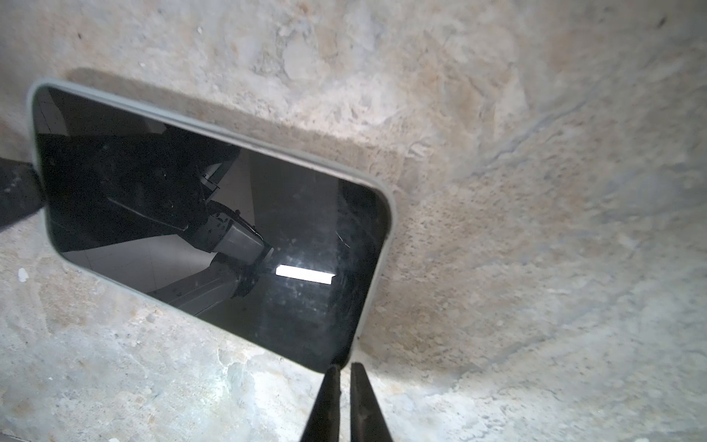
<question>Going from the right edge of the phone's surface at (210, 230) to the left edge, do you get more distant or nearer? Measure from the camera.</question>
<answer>more distant</answer>
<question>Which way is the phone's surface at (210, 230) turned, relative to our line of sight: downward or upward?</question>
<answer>down</answer>
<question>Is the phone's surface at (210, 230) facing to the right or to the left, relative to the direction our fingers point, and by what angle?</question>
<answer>left by 10°</answer>
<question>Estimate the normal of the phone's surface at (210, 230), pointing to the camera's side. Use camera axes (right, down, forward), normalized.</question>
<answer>x=-0.11, y=0.21, z=-0.97</answer>
